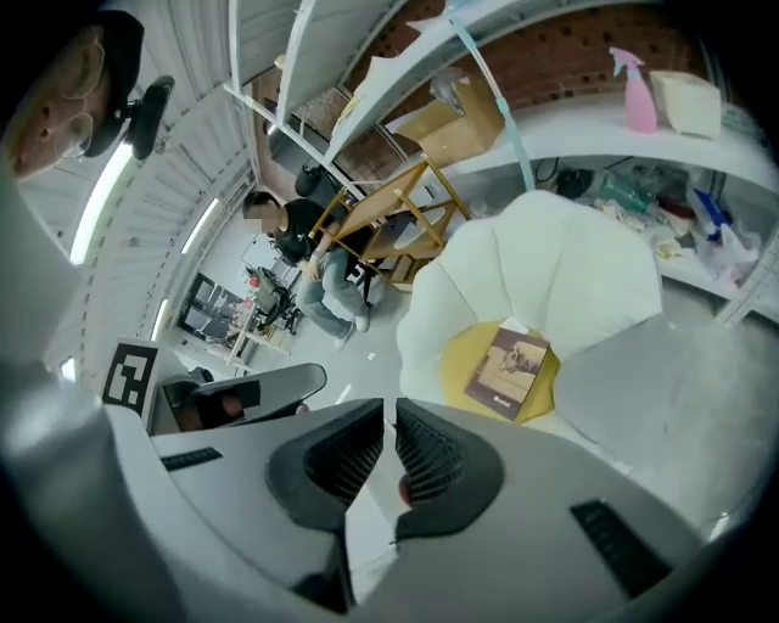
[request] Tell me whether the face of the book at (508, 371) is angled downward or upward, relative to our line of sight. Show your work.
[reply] Normal (right, down, forward): (-0.61, -0.54, -0.58)
Result: upward
